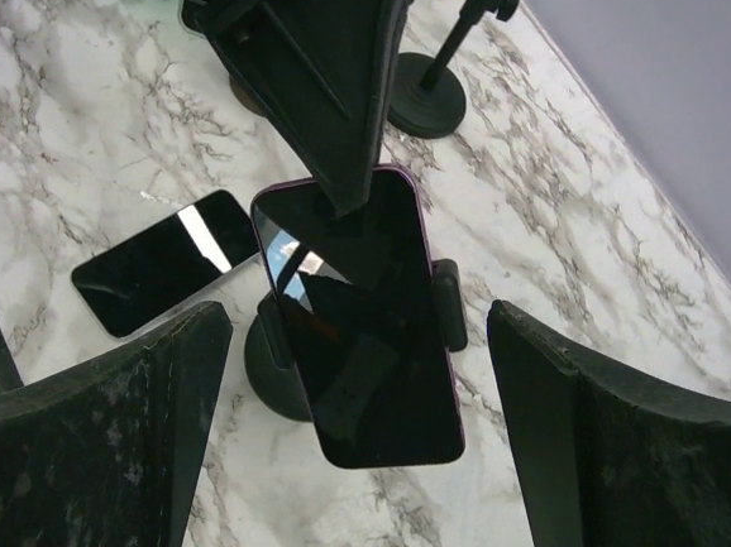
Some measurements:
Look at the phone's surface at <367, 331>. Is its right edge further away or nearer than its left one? Nearer
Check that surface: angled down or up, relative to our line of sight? Down
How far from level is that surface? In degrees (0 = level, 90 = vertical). 48°
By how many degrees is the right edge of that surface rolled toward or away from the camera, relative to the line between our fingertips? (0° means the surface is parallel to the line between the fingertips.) Toward by 6°
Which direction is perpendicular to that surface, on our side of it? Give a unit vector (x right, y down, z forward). [-0.13, 0.35, -0.93]
